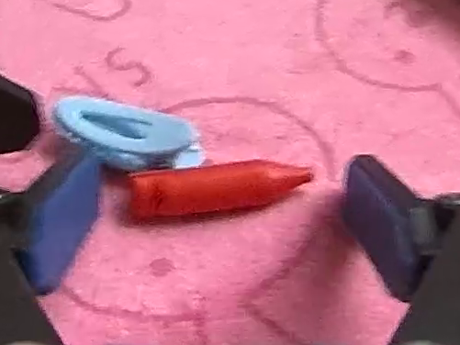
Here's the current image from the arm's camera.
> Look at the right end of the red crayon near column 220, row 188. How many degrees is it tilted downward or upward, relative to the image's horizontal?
9 deg upward
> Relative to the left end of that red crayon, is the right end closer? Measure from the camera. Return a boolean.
False
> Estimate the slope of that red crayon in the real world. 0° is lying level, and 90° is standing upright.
0 deg
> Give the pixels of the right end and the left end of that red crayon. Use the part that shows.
column 313, row 173 and column 127, row 201
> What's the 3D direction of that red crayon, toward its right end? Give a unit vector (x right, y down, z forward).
[0.97, -0.15, 0.20]
